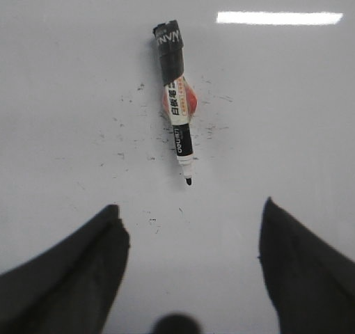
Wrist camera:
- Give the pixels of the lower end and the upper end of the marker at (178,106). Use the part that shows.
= (189,184) and (166,21)
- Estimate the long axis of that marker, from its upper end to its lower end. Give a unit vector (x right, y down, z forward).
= (0.14, 0.91, 0.39)
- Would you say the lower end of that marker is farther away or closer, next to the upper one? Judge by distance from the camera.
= farther away
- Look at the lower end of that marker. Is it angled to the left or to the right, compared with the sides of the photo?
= right
